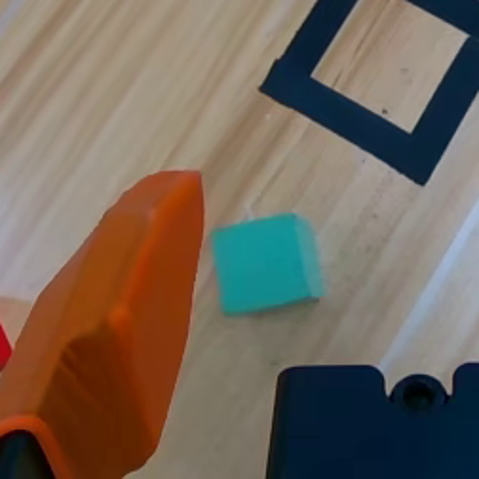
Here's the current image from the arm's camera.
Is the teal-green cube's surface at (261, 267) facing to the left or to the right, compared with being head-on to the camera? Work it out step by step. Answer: Normal (right, down, forward): [-0.27, -0.09, -0.96]
Result: left
